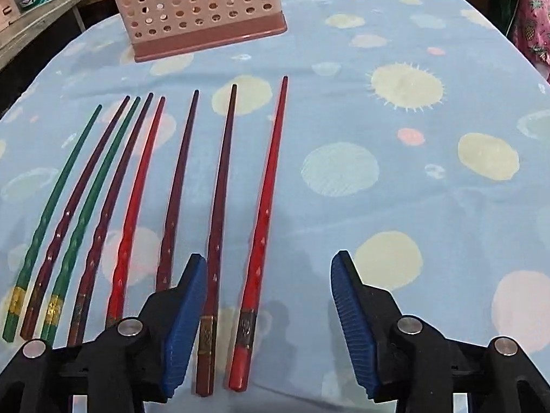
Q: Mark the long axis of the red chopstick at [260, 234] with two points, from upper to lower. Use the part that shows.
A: [285, 76] and [236, 391]
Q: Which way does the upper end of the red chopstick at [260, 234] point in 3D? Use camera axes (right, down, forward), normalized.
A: [0.11, -0.81, 0.58]
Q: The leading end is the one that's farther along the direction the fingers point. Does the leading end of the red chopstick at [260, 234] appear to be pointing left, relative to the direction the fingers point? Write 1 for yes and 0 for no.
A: 0
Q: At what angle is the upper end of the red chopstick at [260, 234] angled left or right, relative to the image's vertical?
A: right by 9°
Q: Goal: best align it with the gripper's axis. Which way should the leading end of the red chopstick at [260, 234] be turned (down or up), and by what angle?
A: turn it down by 35°
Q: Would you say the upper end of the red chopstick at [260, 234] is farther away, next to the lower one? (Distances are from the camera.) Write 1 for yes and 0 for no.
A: 1
